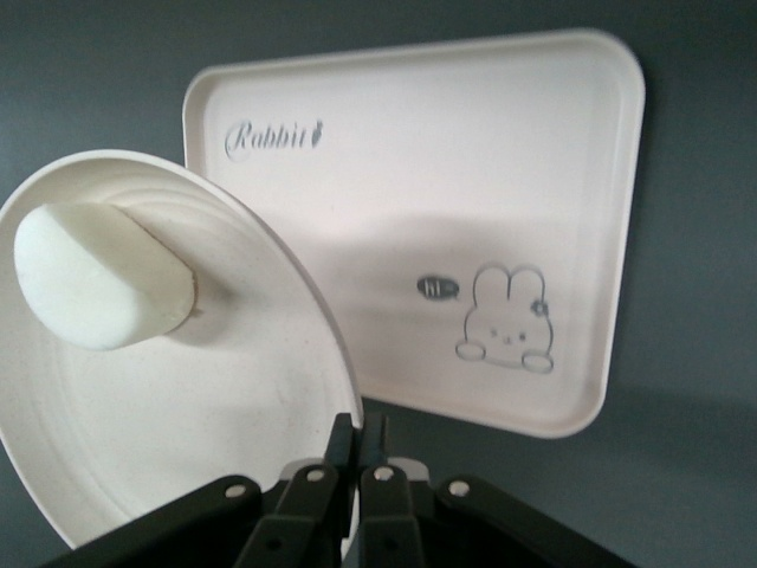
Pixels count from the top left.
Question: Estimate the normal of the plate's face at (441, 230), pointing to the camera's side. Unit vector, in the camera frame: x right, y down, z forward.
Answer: [-0.41, 0.17, -0.90]

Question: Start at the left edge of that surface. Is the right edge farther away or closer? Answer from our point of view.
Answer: closer

